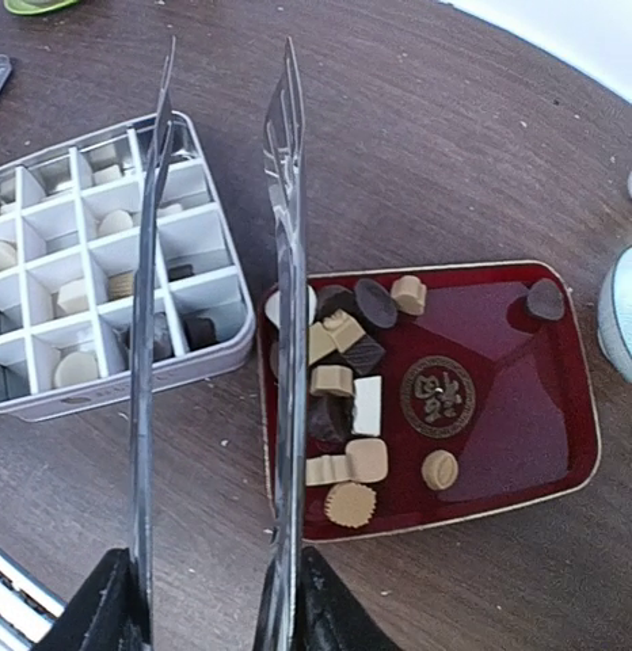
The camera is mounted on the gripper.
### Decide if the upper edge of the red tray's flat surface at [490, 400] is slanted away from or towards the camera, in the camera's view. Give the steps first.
Normal (right, down, forward): (0.12, -0.31, -0.94)
Result: Away.

